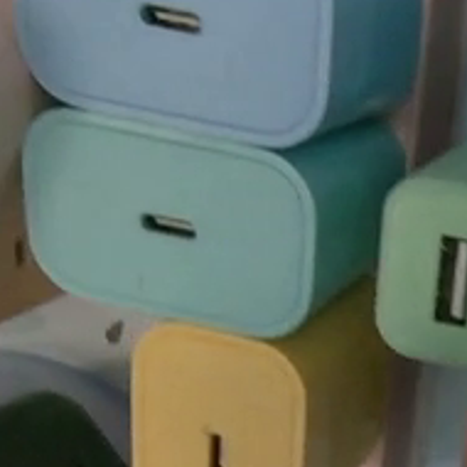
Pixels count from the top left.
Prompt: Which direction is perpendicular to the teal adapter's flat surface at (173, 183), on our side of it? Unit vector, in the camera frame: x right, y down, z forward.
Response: x=-0.43, y=0.23, z=-0.87

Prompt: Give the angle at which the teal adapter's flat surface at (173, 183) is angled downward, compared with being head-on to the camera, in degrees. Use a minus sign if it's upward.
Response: 12

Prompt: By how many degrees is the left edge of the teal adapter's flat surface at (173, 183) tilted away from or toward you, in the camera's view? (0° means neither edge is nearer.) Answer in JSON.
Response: {"direction": "away", "degrees": 29}

